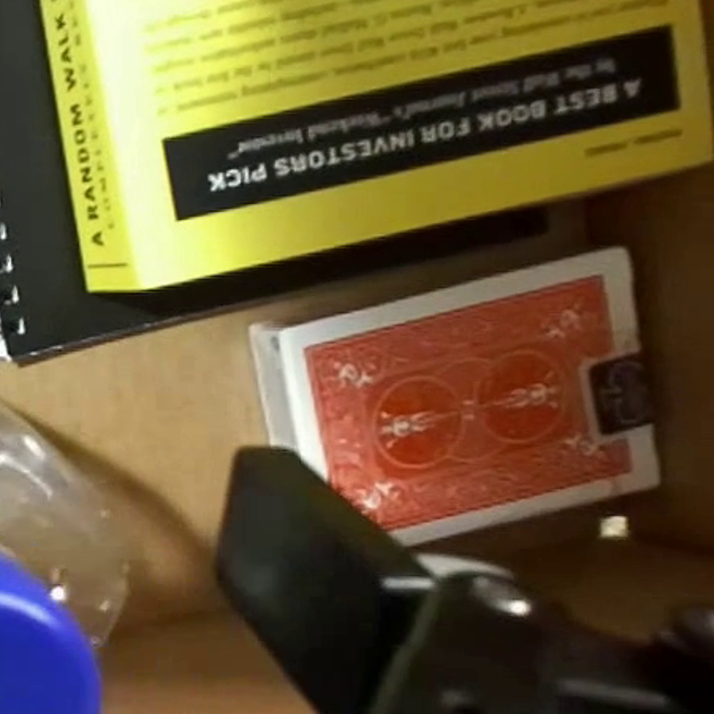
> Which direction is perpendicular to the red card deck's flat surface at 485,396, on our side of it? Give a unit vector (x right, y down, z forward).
[0.49, 0.10, -0.87]
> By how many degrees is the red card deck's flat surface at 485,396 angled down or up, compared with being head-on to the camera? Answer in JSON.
{"direction": "down", "degrees": 9}
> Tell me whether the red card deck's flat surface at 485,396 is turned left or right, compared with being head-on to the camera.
Right.
